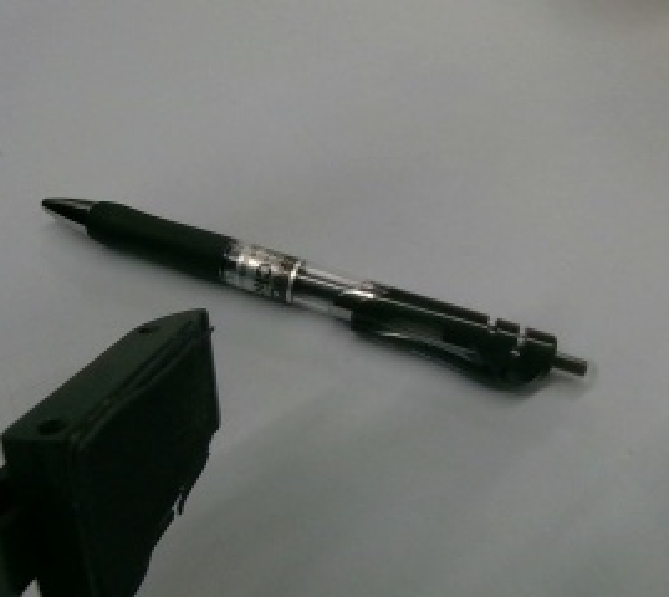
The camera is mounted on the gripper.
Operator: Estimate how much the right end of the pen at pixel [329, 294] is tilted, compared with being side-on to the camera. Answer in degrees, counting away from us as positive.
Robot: -16
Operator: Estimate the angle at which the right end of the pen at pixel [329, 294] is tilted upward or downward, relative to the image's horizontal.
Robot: 19 degrees down
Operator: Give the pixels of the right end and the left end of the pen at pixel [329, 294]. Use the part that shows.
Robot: [583, 380] and [45, 198]
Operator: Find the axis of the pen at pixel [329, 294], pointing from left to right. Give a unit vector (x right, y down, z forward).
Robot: (0.93, 0.32, -0.20)
